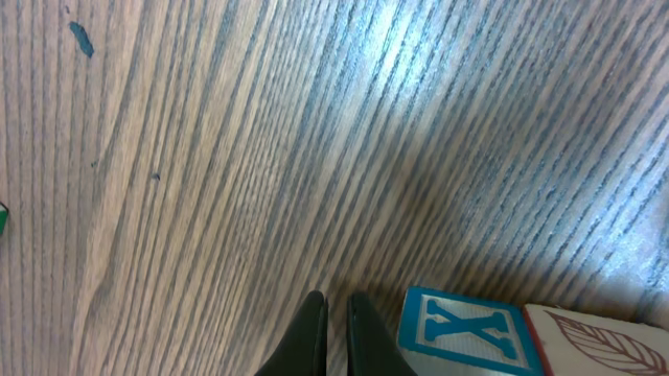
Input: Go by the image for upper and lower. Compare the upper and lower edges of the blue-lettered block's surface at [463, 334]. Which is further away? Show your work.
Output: Normal (right, down, forward): (0.01, -0.95, -0.31)
Result: upper
